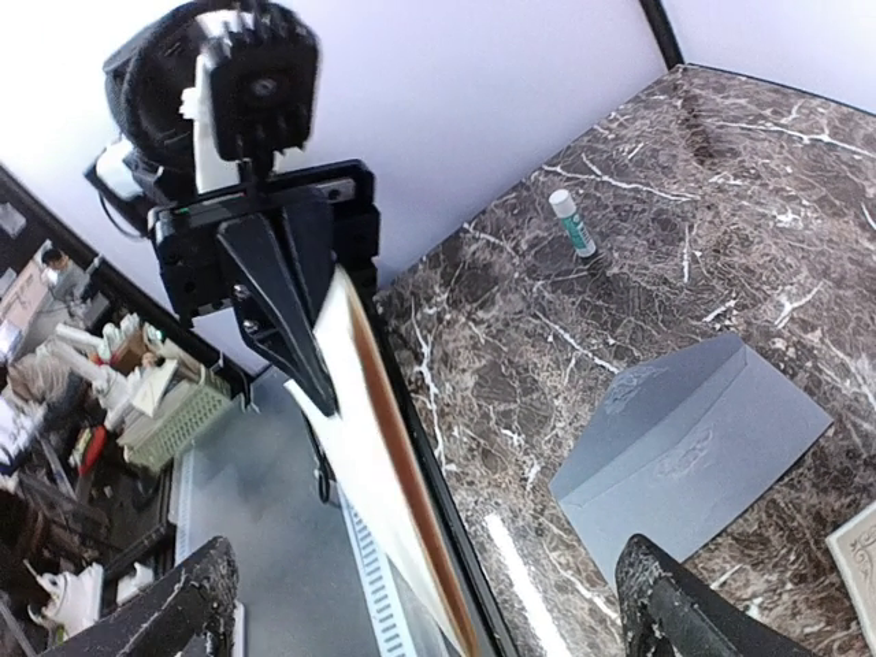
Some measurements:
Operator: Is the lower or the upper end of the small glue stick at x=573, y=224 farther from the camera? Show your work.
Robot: Ends: upper x=555, y=191; lower x=590, y=258
Axis, lower to upper (right, down, forward): [-0.54, -0.59, -0.60]
Result: the lower end
